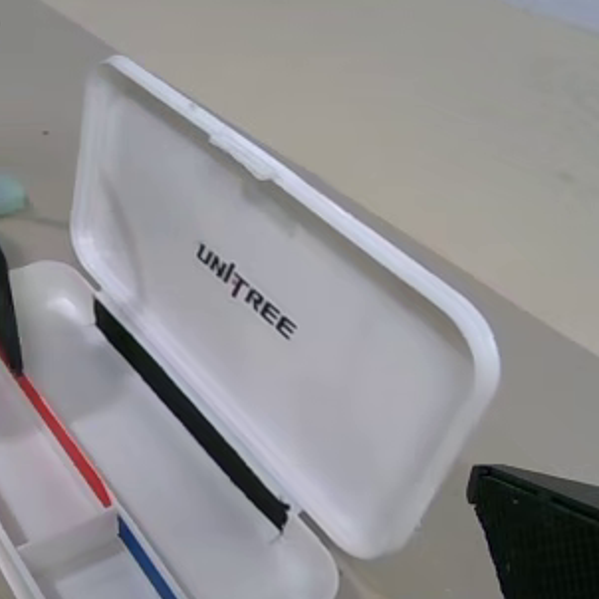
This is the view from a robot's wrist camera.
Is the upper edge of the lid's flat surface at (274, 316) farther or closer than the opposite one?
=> Closer.
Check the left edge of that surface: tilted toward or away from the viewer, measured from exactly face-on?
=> Away from the viewer.
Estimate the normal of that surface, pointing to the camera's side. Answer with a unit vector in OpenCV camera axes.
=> x=-0.72, y=0.22, z=-0.66
